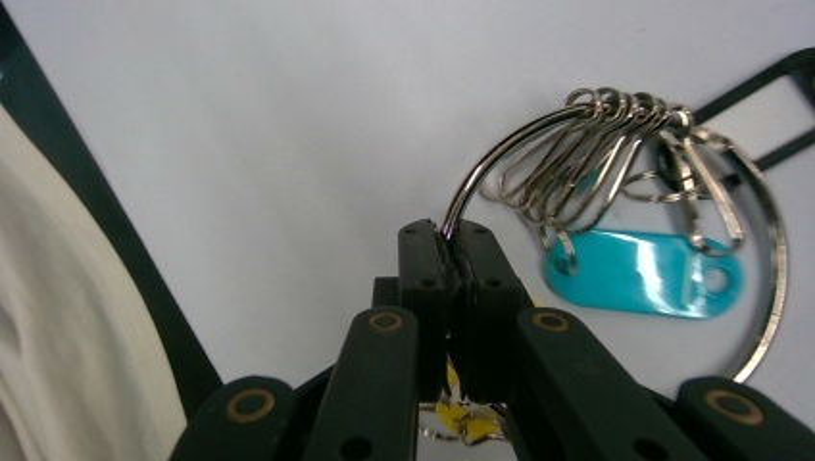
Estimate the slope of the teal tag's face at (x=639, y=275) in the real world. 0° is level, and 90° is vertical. 5°
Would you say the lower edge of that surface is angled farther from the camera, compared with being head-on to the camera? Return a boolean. True
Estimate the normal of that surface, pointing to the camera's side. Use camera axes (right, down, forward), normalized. x=-0.24, y=0.17, z=-0.96
